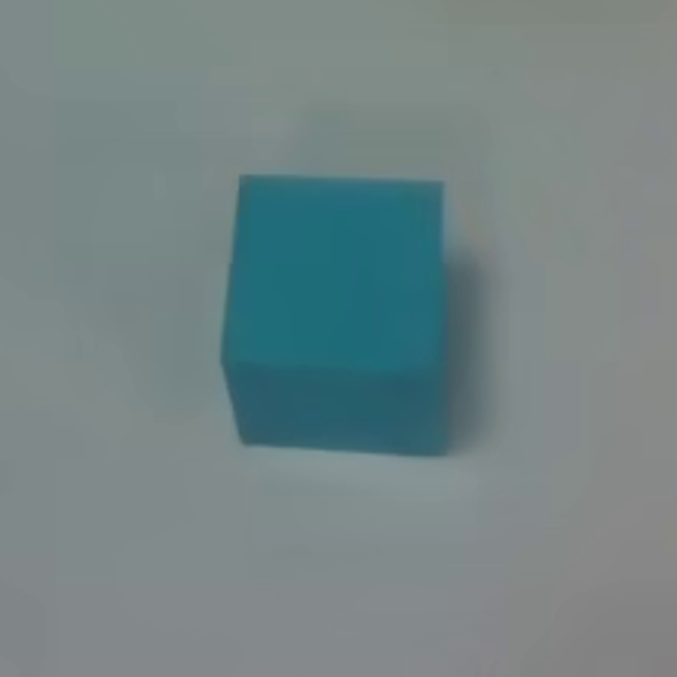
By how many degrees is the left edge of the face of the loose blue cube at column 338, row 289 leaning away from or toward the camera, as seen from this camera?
4° away

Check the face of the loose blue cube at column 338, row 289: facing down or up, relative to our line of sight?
Up

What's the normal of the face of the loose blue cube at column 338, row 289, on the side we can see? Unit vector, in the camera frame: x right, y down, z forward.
(-0.05, -0.46, -0.89)

